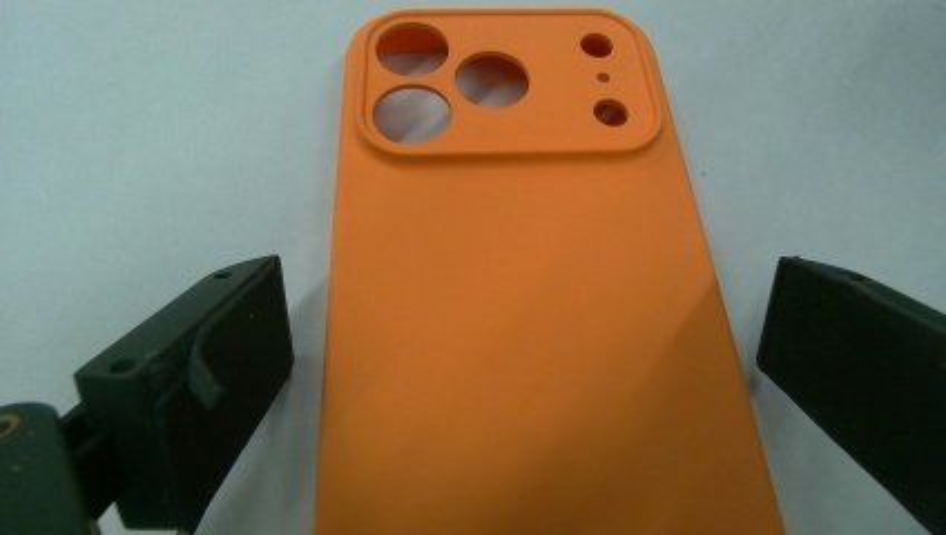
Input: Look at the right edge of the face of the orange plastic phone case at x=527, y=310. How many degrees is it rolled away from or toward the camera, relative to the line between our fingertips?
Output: Away by 1 degree.
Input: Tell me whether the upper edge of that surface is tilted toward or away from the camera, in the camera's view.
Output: Away.
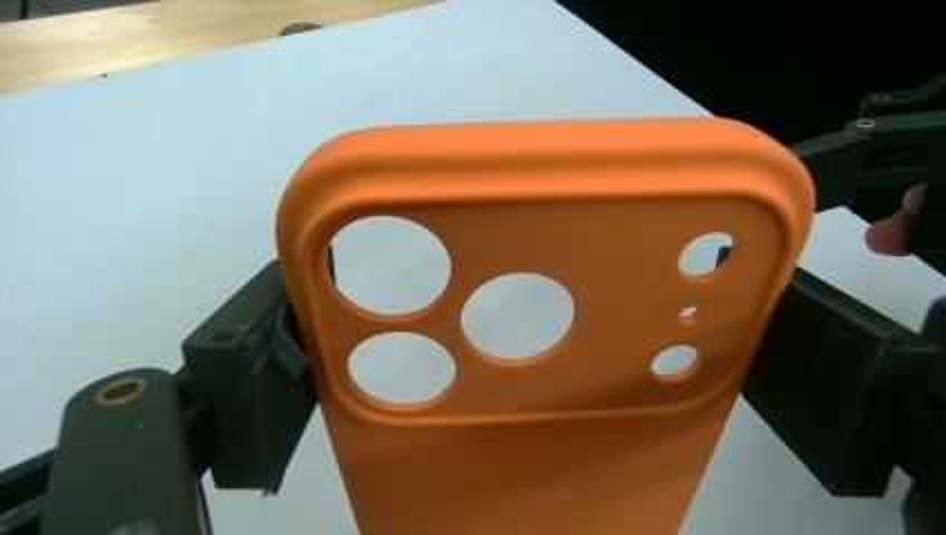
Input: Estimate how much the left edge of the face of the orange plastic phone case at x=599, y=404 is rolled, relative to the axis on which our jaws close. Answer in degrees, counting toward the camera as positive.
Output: 2
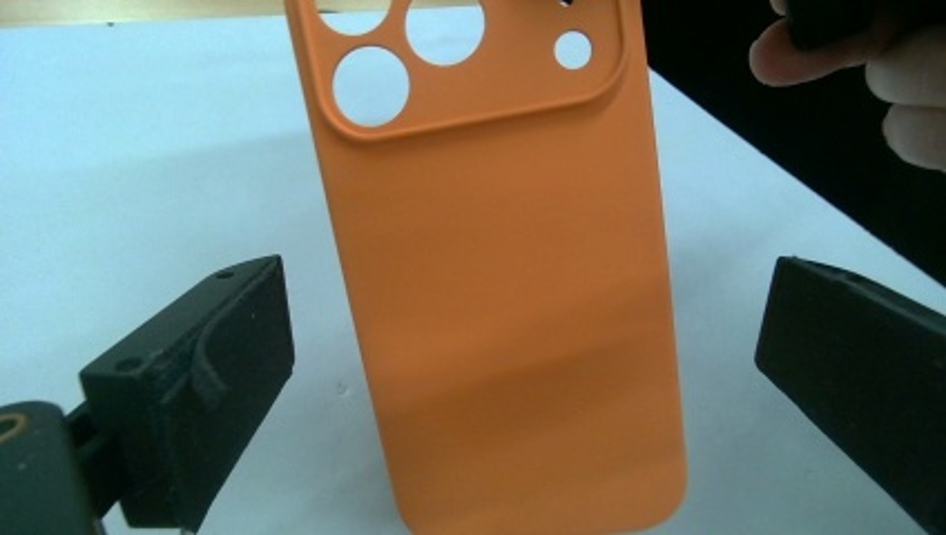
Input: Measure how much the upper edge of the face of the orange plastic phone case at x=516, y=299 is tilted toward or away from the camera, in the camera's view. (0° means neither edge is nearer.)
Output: Toward by 14 degrees.
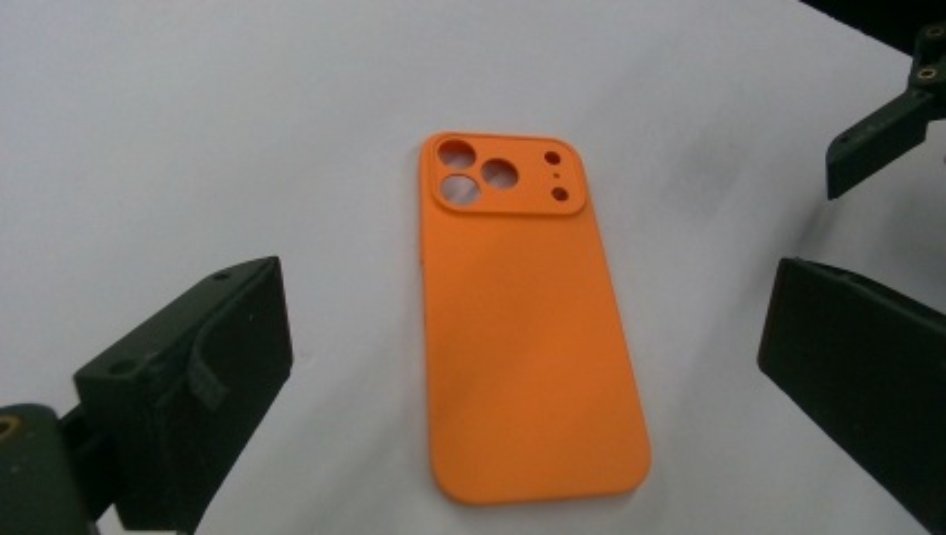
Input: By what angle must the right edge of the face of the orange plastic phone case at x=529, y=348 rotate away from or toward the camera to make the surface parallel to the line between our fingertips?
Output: Turn it toward the camera by 9 degrees.
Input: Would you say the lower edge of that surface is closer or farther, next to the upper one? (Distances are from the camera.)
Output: Closer.
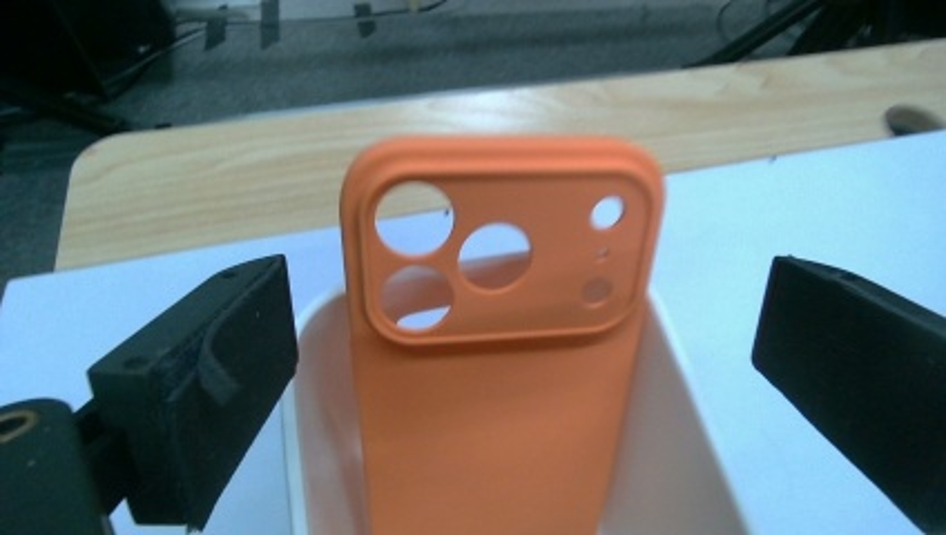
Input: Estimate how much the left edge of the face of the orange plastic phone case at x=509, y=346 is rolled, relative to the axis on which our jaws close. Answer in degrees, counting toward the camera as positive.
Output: 8
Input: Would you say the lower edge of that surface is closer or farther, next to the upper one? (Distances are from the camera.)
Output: Farther.
